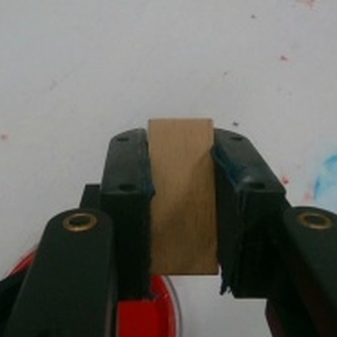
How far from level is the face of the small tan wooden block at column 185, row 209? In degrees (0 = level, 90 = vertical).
21 deg.
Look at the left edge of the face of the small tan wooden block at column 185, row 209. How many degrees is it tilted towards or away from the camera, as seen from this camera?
Towards by 5 deg.
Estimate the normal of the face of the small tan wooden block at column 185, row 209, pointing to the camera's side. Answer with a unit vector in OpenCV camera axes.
x=0.05, y=-0.02, z=-1.00
